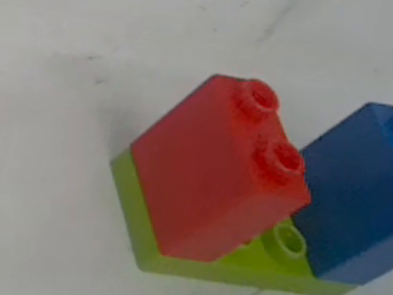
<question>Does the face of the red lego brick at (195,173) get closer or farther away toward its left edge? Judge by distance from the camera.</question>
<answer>farther away</answer>
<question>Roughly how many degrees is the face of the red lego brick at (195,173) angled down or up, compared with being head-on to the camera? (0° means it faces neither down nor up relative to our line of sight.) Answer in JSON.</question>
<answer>{"direction": "up", "degrees": 5}</answer>
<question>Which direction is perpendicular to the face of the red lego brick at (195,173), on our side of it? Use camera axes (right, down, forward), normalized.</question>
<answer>[-0.77, -0.06, -0.63]</answer>
